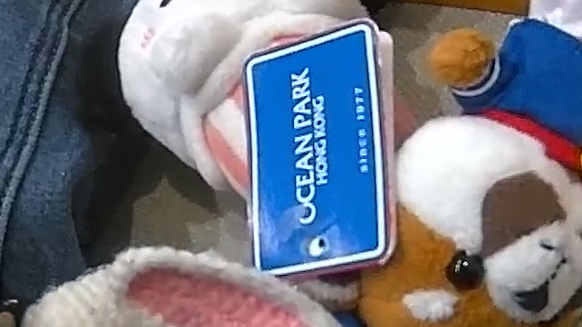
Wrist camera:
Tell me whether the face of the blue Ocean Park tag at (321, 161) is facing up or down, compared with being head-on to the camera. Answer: up
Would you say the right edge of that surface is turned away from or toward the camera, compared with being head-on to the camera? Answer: toward
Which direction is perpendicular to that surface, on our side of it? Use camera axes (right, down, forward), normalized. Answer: [-0.51, -0.27, -0.82]
